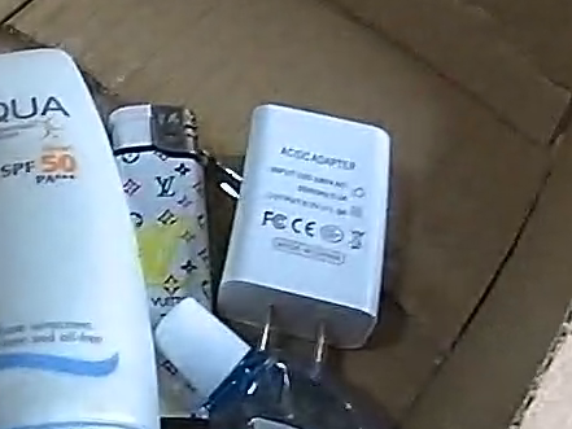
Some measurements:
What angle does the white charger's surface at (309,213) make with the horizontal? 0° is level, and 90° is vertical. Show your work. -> Normal (right, down, forward): [0.15, -0.49, -0.86]
Up: [0.22, -0.53, -0.82]
Result: 5 deg
